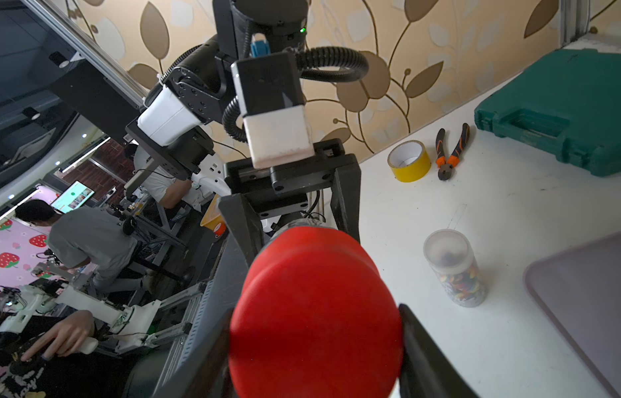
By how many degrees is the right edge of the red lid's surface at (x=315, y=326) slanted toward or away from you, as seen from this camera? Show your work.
Normal (right, down, forward): [0.04, 0.02, -1.00]
Result: away by 4°

